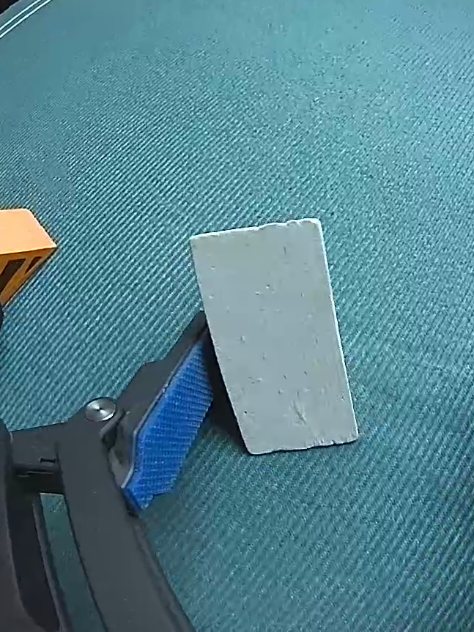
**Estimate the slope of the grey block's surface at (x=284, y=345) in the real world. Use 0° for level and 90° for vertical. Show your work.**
Normal (right, down, forward): x=-0.14, y=0.29, z=-0.95
Up: x=-0.22, y=-0.37, z=-0.90
Result: 39 degrees

